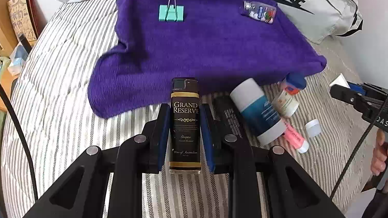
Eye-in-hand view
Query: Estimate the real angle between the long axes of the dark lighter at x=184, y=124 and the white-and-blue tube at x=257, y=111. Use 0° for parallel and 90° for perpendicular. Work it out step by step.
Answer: Ends: lower x=184, y=171; upper x=184, y=77
Axis, upper to lower (right, down, forward): [0.03, 0.94, -0.33]
Other ends: upper x=239, y=84; lower x=274, y=140
Other axis, lower to upper: [-0.46, -0.86, 0.24]
Result: 26°
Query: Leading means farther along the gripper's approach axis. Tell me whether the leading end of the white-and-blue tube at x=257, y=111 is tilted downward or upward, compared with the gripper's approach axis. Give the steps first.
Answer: Ends: upper x=239, y=84; lower x=274, y=140
Axis, lower to upper (right, down, forward): [-0.46, -0.86, 0.24]
Fingers: [-0.07, -0.50, 0.86]
Result: up
